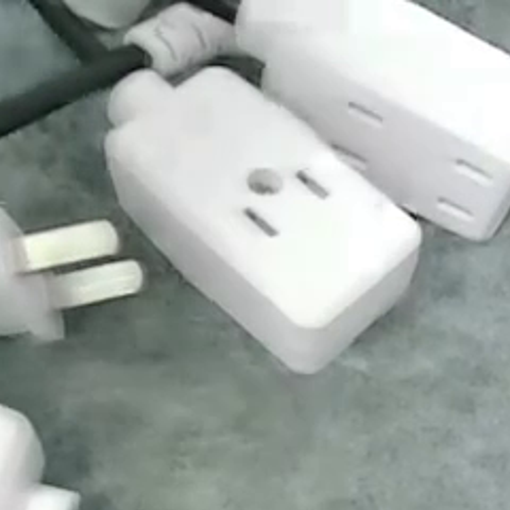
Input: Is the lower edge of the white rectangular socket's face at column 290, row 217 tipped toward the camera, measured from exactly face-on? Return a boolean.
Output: True
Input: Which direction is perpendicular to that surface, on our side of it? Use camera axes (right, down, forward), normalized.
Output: x=-0.02, y=-0.56, z=-0.83
